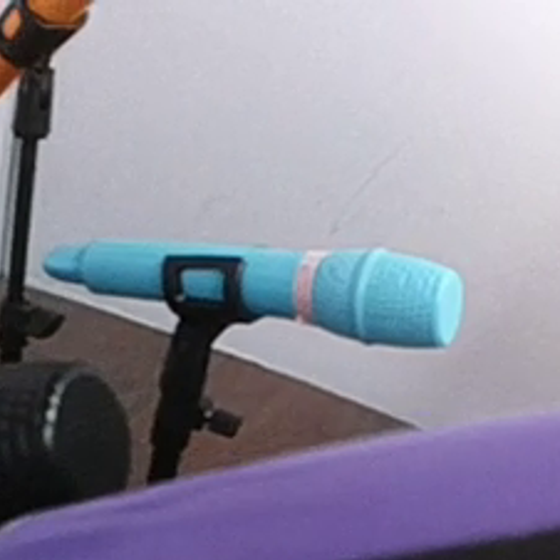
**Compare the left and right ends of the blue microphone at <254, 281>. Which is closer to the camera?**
the right end

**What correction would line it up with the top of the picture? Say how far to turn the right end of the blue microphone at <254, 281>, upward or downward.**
turn it 7° upward

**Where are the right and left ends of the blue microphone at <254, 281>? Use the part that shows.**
<462, 312> and <45, 263>

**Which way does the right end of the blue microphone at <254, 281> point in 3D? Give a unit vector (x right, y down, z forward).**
[0.86, 0.11, -0.49]

